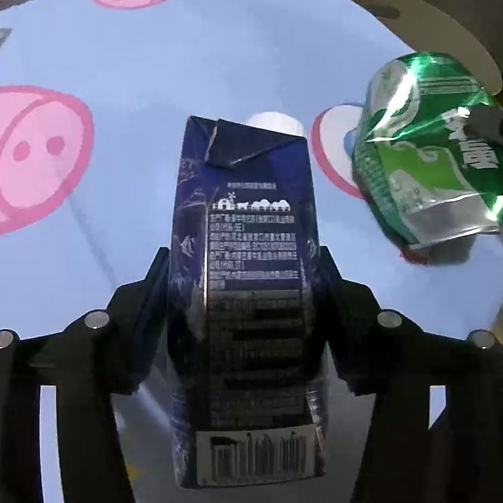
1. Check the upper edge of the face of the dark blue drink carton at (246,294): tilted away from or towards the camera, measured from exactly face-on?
Away.
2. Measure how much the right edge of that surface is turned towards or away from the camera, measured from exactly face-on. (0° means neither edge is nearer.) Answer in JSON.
{"direction": "away", "degrees": 5}
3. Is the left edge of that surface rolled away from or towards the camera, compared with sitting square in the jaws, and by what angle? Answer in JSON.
{"direction": "towards", "degrees": 3}
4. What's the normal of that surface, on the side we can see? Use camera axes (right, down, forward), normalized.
[0.10, -0.31, -0.94]
